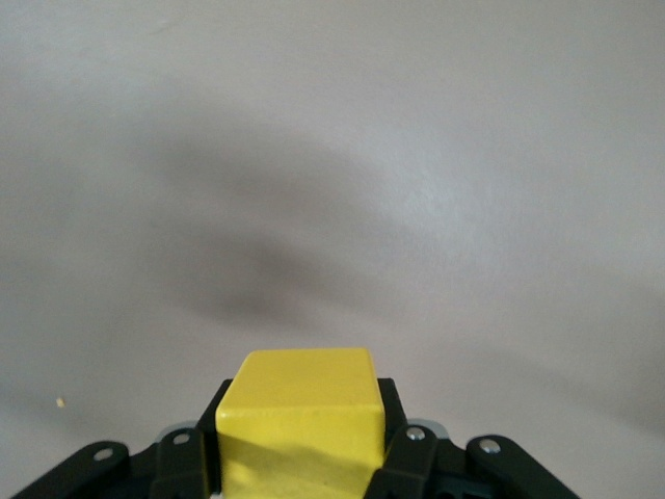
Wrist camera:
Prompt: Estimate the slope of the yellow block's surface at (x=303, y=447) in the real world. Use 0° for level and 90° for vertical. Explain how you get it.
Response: Normal (right, down, forward): (0.01, 0.11, -0.99)
Up: (-0.02, 0.18, -0.98)
Result: 4°.

